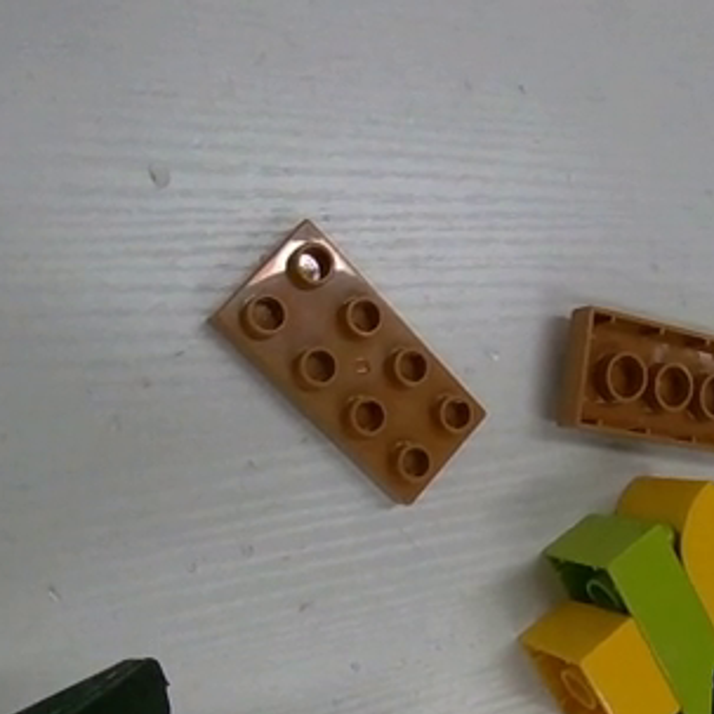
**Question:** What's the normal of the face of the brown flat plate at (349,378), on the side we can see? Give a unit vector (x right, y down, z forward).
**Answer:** (0.31, -0.07, -0.95)

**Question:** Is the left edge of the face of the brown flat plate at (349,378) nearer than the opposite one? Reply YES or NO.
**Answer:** YES

